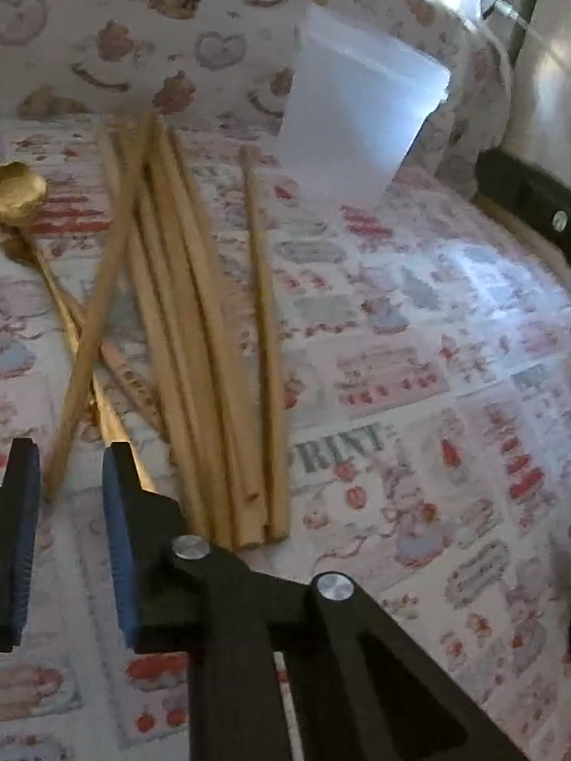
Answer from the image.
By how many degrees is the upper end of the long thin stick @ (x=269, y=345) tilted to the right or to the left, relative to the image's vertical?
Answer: 4° left
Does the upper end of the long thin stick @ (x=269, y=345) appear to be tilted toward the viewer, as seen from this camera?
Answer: no
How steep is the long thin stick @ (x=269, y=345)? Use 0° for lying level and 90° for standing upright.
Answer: 1°
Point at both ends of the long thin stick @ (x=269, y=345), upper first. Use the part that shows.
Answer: (x=244, y=151) and (x=272, y=541)
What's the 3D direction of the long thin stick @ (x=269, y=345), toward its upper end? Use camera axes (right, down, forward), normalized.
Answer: (-0.07, -0.80, 0.60)
